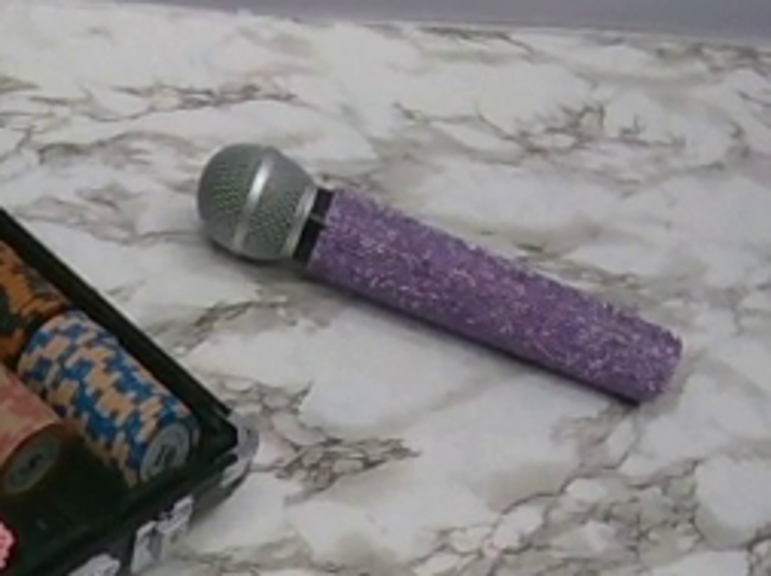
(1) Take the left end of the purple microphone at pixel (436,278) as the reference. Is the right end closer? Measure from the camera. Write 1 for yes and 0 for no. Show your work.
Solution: Ends: right (672,378); left (200,179)
Axis, left to right (right, down, forward): [0.92, 0.38, 0.12]
Result: 0
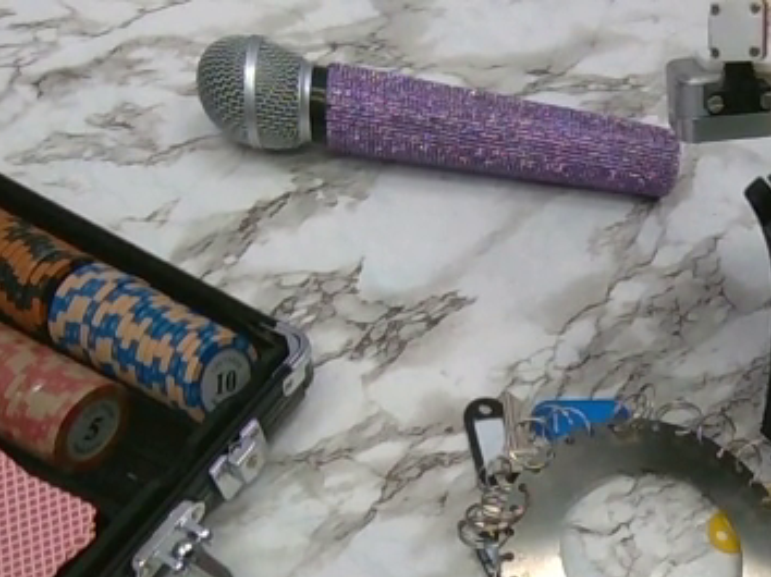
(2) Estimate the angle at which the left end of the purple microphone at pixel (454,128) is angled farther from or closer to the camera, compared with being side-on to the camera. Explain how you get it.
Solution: Ends: left (197,85); right (678,165)
Axis, right to left (right, down, forward): [-1.00, -0.07, -0.01]
Result: 4° closer
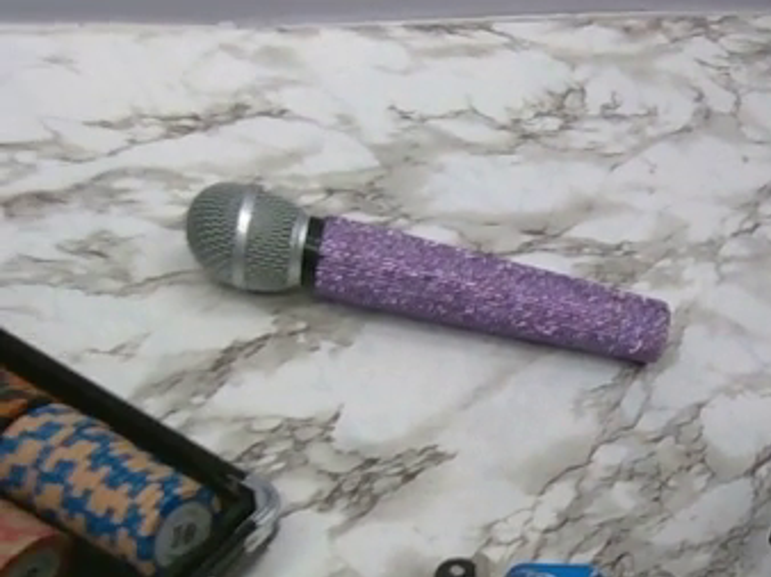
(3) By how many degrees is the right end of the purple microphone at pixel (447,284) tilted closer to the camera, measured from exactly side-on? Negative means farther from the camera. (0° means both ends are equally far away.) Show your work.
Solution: Ends: right (667,338); left (187,221)
Axis, left to right (right, down, forward): [0.98, 0.20, 0.04]
Result: -6
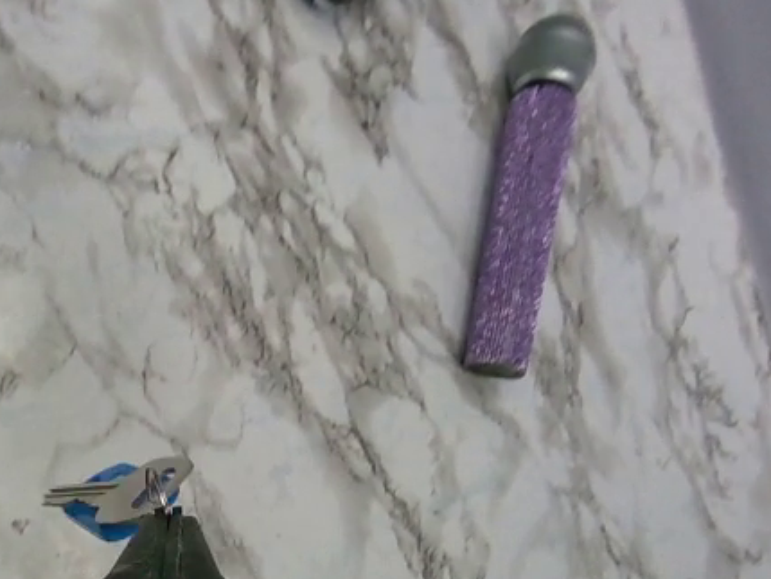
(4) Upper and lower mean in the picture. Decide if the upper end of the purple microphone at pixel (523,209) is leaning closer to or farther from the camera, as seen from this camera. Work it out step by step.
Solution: Ends: upper (560,15); lower (491,376)
Axis, lower to upper (right, down, forward): [0.18, -0.92, 0.36]
Result: Farther
